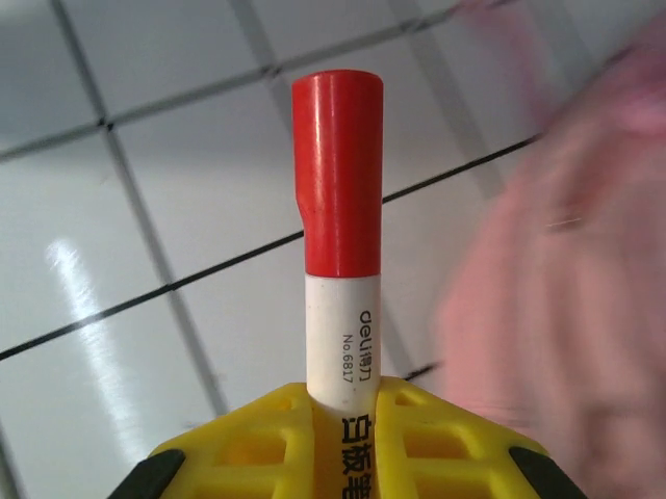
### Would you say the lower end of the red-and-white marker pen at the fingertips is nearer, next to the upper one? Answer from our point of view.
No.

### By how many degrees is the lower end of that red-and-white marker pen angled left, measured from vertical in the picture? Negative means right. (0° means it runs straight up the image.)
-1

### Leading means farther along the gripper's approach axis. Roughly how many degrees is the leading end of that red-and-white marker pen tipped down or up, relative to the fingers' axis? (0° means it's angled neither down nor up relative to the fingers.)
Up by 69°.

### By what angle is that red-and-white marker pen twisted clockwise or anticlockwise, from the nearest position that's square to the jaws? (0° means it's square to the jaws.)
0°.

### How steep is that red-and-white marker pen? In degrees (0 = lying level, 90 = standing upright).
14°.

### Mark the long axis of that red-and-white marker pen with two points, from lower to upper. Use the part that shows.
(346, 498) and (337, 70)

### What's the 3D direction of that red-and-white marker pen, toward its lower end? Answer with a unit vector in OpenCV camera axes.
x=0.02, y=1.00, z=0.08

